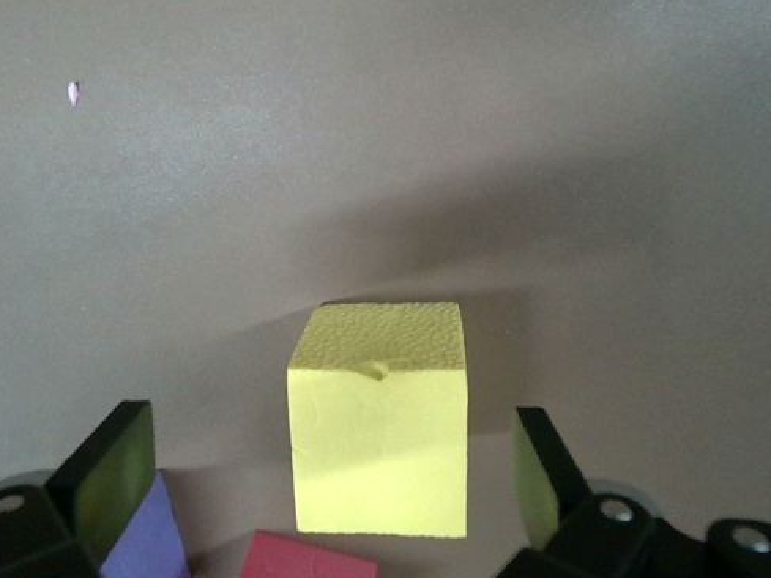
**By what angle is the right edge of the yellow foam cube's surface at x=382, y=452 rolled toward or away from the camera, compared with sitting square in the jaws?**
toward the camera by 5°

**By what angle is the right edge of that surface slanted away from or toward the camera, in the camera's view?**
toward the camera by 5°

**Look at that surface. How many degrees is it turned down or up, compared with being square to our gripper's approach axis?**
down by 8°

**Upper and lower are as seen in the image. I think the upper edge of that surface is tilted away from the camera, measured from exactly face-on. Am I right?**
no

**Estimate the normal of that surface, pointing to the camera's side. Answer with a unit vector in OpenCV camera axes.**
[-0.07, 0.35, -0.94]

